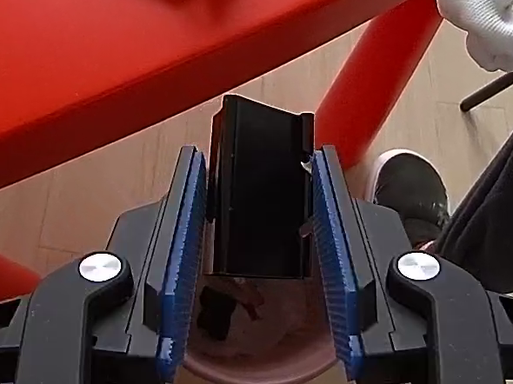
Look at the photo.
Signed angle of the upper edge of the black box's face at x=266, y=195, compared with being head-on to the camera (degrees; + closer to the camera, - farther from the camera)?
-5
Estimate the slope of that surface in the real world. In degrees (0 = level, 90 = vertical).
27 deg
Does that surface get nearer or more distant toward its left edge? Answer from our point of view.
Nearer
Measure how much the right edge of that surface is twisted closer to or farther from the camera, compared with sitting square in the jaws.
32 deg farther
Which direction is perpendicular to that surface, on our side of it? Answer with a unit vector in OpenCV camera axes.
[0.54, -0.07, -0.84]
